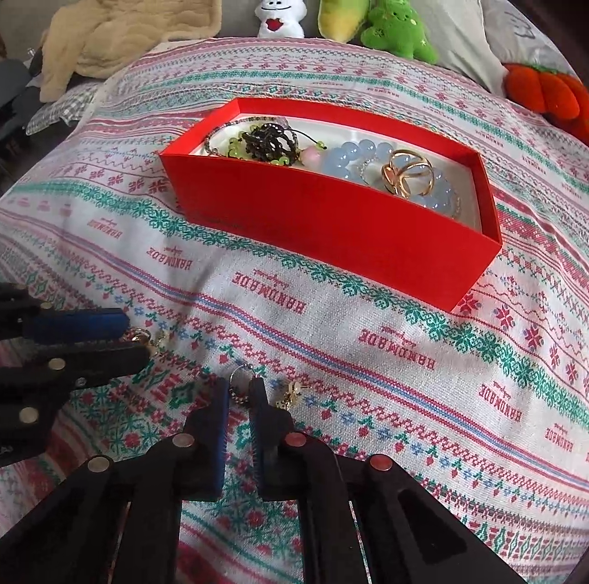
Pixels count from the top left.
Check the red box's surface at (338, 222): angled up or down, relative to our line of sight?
Down.
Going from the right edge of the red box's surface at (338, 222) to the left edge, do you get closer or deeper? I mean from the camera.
Deeper.
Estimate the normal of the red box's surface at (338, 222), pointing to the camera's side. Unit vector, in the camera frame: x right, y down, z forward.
x=-0.40, y=0.76, z=-0.51
